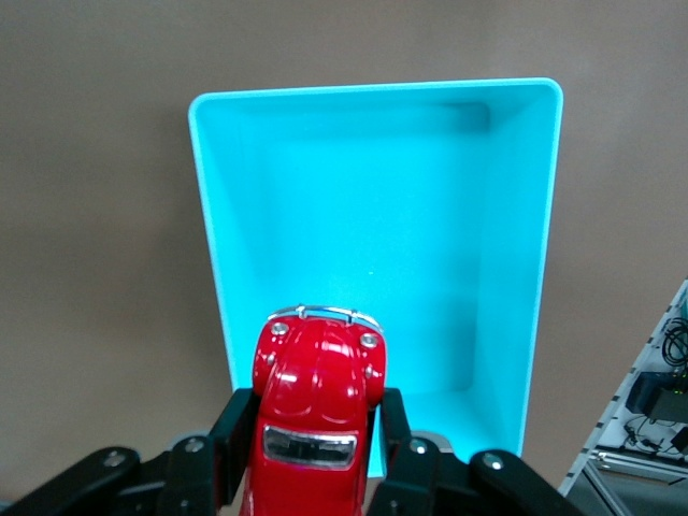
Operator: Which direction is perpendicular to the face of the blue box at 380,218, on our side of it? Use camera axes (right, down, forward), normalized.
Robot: x=0.05, y=0.33, z=-0.94
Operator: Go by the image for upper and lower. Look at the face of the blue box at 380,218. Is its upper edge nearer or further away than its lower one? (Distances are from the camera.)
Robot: nearer
